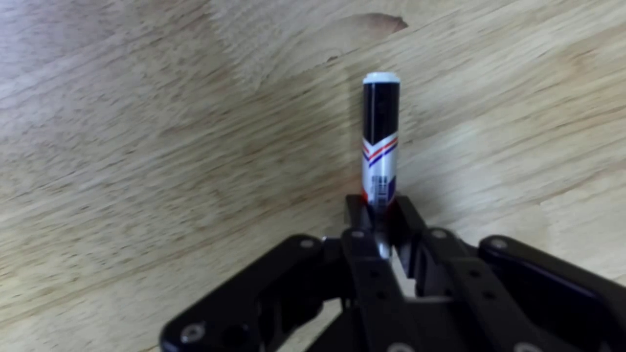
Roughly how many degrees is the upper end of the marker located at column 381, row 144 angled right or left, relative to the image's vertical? right by 2 degrees
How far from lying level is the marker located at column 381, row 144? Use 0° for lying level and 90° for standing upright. 4 degrees
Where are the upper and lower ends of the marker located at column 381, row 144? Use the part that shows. column 384, row 72 and column 378, row 213
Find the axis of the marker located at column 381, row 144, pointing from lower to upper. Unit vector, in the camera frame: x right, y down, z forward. x=0.00, y=-0.98, z=-0.18
